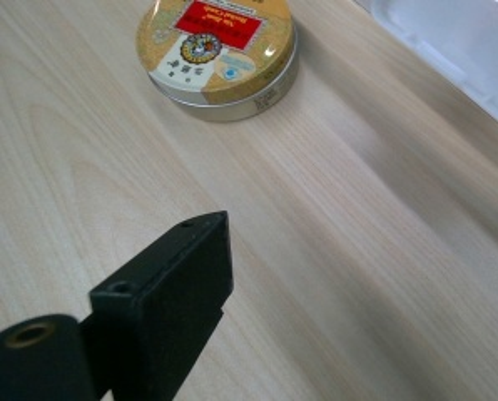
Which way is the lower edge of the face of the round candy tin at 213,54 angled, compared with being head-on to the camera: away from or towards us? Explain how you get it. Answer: Normal (right, down, forward): (-0.27, -0.36, -0.89)
Result: towards
